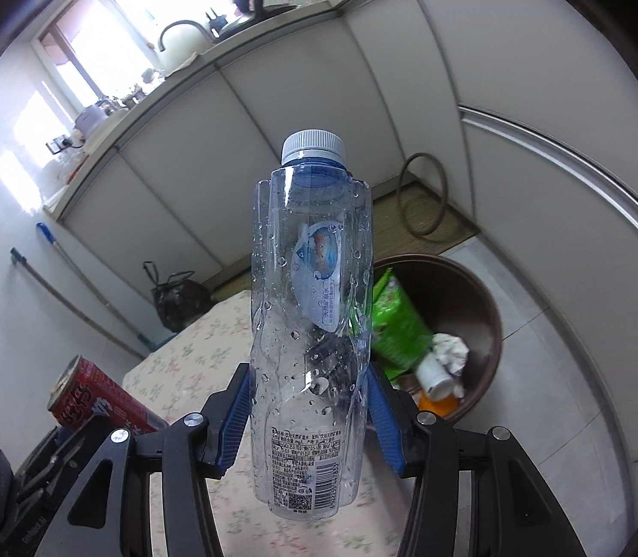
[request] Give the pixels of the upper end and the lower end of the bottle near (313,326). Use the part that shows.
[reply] (321,130) and (304,520)
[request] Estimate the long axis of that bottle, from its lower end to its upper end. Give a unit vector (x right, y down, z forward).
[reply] x=0.04, y=-0.99, z=0.12
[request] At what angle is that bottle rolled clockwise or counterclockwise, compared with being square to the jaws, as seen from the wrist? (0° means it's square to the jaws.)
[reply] 2 deg CW
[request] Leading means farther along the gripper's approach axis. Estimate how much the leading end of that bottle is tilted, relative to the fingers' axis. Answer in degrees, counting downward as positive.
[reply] -73
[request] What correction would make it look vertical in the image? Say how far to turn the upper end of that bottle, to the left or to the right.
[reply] turn it 2 deg left
